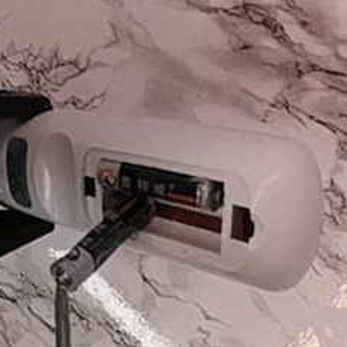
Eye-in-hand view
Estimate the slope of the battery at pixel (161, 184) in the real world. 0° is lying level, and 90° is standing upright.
7°
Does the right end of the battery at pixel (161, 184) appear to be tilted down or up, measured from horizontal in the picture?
Down
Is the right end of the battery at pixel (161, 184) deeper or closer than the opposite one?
Closer
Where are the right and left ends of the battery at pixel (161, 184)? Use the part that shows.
(224, 198) and (98, 171)
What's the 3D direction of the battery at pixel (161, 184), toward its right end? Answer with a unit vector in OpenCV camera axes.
x=0.84, y=0.17, z=-0.51
